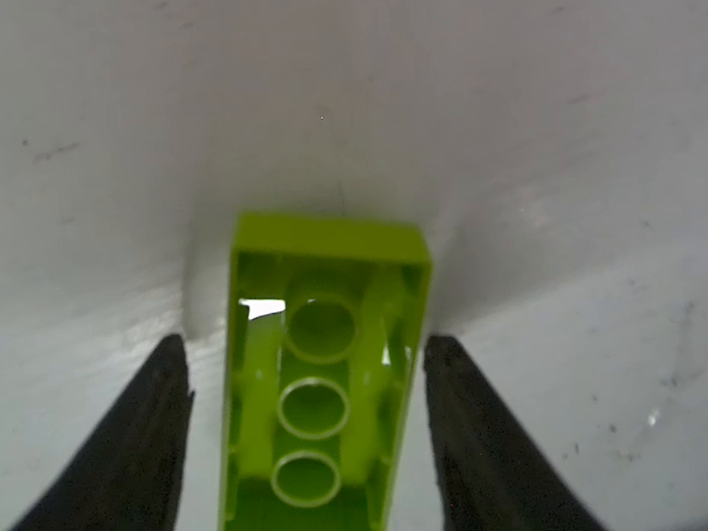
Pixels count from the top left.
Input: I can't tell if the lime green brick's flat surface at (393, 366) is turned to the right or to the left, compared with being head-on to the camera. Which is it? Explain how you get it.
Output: Normal (right, down, forward): [0.10, 0.60, -0.79]
Result: to the right
